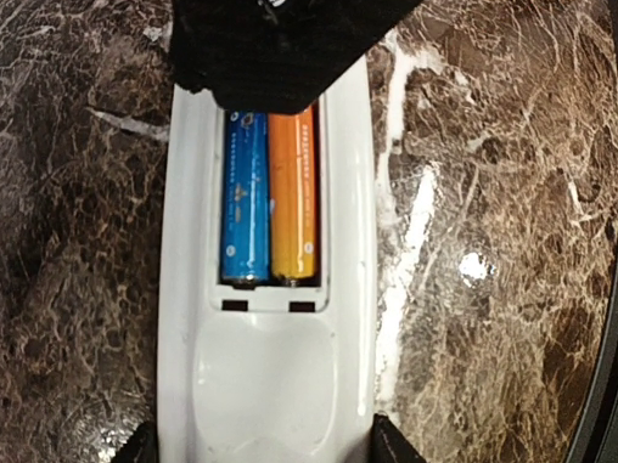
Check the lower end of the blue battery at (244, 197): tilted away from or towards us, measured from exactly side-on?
Towards us.
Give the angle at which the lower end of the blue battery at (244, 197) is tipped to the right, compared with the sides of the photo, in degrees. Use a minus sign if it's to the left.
0
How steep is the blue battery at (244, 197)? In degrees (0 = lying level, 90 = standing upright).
0 deg.
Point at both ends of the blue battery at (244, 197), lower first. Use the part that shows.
(245, 282) and (244, 112)
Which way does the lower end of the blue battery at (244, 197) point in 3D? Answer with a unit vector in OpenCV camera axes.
x=0.03, y=0.99, z=-0.16
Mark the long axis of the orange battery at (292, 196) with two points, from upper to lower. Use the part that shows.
(288, 109) and (295, 283)
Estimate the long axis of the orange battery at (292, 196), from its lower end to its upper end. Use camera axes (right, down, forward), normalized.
x=-0.04, y=-0.99, z=0.13
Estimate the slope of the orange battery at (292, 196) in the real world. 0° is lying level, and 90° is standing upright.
2 deg.
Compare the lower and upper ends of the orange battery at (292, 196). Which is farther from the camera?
The upper end.
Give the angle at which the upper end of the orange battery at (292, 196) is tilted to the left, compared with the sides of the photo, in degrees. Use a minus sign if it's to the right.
2
